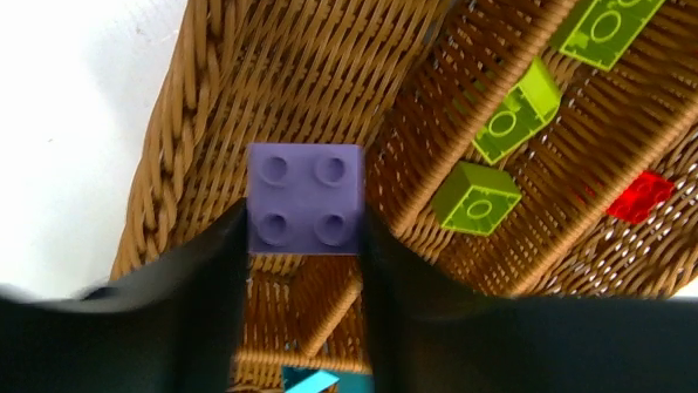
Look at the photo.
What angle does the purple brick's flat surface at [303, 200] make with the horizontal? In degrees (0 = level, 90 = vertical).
38°.
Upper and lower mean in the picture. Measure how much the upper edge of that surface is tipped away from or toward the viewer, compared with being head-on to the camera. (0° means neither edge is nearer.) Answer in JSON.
{"direction": "toward", "degrees": 1}
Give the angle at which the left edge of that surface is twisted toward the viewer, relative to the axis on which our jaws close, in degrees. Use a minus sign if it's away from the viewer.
0
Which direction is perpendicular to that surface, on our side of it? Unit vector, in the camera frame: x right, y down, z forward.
x=0.06, y=0.01, z=-1.00
